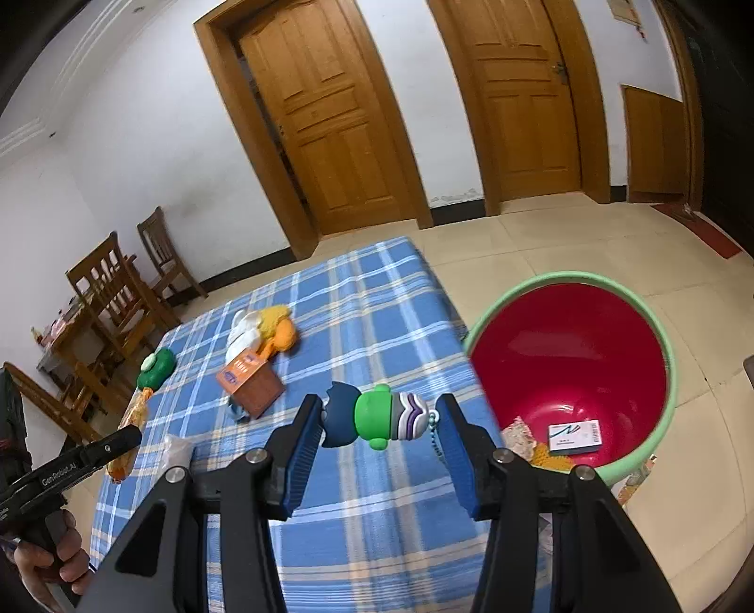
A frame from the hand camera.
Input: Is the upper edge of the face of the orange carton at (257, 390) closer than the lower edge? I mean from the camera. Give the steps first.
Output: Normal (right, down, forward): [0.75, 0.20, -0.63]
Result: Yes
